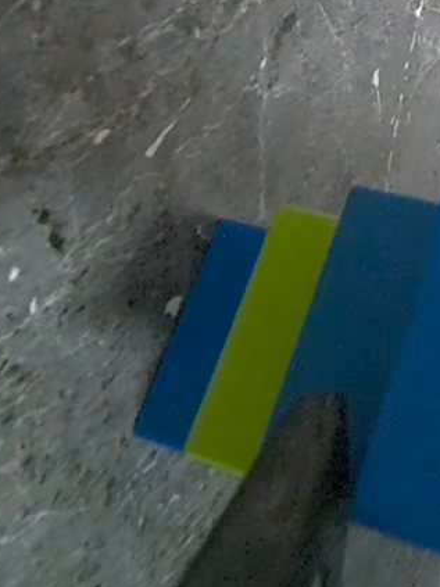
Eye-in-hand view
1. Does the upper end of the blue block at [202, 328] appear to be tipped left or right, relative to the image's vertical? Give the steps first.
Ends: upper [244, 223]; lower [156, 444]
Result: right
